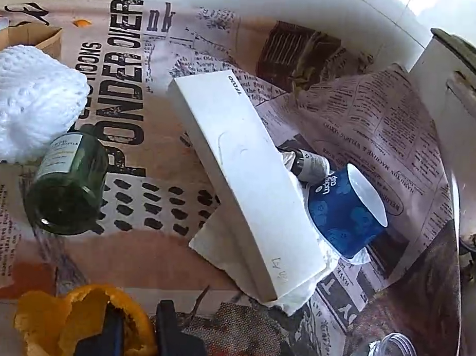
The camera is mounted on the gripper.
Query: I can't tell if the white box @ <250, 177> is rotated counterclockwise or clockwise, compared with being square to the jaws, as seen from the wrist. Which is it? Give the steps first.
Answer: Ends: upper <195, 68>; lower <294, 292>
Axis, lower to upper (right, down, forward): (-0.40, -0.91, 0.13)
Fingers: (-0.30, -0.10, 0.95)
Result: CCW
